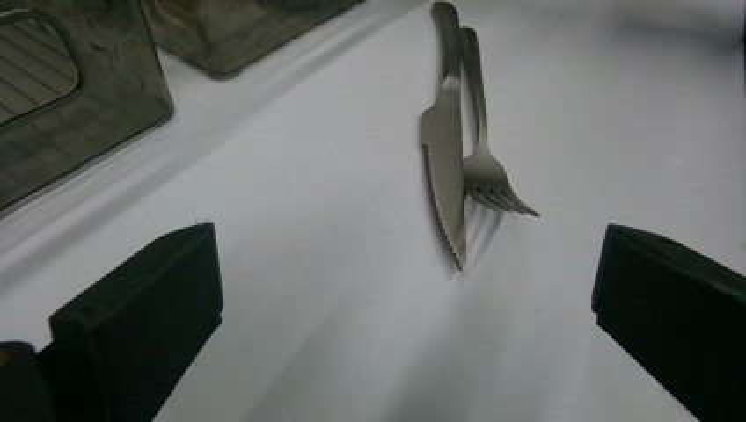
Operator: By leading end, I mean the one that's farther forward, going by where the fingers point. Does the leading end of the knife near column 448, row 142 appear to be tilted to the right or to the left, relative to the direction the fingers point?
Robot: To the right.
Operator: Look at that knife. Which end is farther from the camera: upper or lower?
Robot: The upper end.
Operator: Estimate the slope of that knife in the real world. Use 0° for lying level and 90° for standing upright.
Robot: 0°.
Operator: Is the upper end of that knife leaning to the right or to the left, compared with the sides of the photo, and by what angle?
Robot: 1° to the right.
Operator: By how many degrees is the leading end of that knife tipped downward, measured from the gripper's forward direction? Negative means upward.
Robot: -35
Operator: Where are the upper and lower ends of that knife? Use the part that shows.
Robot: column 449, row 1 and column 446, row 269
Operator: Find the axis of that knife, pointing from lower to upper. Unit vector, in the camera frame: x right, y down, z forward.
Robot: [0.13, -0.79, 0.60]
